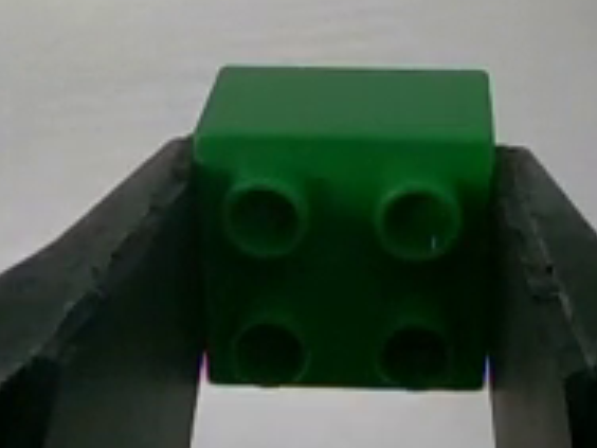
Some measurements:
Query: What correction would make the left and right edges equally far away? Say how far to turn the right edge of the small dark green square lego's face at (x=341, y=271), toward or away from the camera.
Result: Turn it away from the camera by 2 deg
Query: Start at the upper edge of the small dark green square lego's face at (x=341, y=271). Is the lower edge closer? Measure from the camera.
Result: No
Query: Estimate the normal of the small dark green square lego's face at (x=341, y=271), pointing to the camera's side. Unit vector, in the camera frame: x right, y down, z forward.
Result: (-0.05, 0.51, -0.86)
